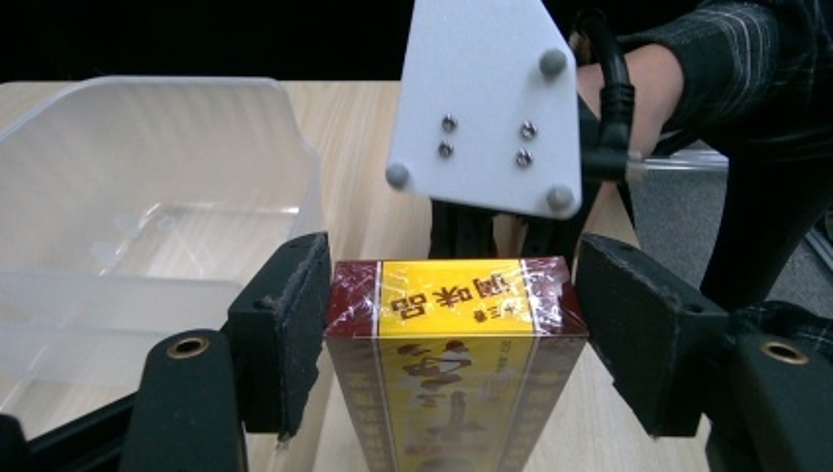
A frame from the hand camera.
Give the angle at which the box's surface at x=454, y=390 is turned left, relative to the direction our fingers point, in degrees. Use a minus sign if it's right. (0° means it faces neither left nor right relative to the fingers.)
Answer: 0
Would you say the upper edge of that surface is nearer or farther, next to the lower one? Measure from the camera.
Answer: nearer
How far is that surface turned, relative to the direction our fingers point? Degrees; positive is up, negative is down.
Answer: -26
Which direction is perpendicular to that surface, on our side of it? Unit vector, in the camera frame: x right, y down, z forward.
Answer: x=-0.01, y=0.69, z=-0.72
